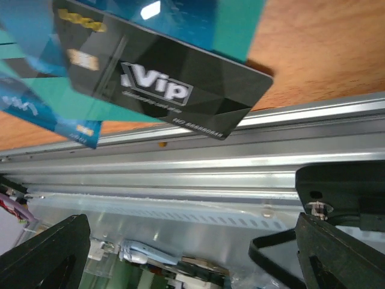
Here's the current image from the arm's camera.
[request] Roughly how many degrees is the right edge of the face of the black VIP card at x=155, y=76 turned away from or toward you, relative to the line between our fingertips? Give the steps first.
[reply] Normal (right, down, forward): (-0.22, 0.85, -0.49)
Line between the fingertips: (1.00, 0.00, 0.00)
Result: 12° toward me.
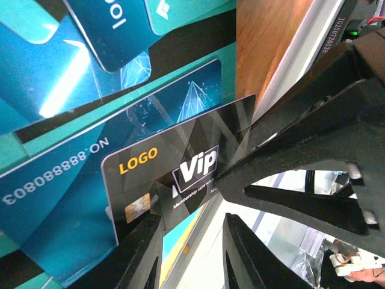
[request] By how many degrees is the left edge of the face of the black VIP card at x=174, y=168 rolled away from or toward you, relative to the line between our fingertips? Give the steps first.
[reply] Normal (right, down, forward): (0.75, 0.35, -0.57)
Line between the fingertips: (1.00, 0.01, -0.01)
Result: 49° toward me.
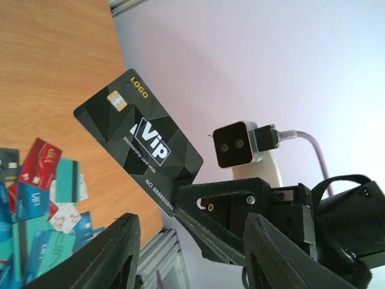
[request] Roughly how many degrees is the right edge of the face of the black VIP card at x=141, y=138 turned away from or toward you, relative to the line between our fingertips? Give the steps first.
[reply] Normal (right, down, forward): (0.69, -0.20, -0.69)
Line between the fingertips: (1.00, 0.01, -0.01)
Result: 44° away from me.
